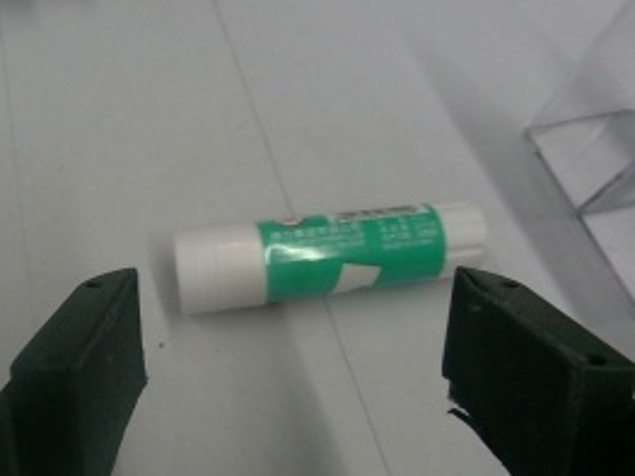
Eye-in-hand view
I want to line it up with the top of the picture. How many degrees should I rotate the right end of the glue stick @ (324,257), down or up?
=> turn it down by 9°
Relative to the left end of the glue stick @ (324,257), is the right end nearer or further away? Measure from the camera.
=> further away
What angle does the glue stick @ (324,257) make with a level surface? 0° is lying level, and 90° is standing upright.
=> 1°
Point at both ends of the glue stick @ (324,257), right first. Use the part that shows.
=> (484,231) and (177,280)
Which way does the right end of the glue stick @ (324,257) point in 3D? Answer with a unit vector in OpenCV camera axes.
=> x=0.95, y=-0.14, z=0.27
